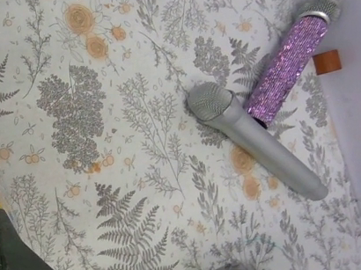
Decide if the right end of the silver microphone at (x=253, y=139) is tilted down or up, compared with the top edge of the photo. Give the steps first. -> Ends: right (x=323, y=197); left (x=192, y=89)
Result: Down
